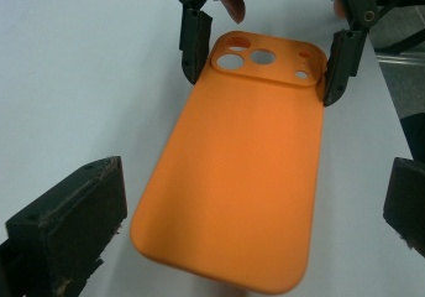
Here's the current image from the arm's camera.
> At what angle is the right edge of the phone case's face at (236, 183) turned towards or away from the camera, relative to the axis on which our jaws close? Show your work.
Normal (right, down, forward): x=-0.03, y=-0.55, z=-0.84
Line between the fingertips: x=1.00, y=0.00, z=-0.07
Result: away by 2°
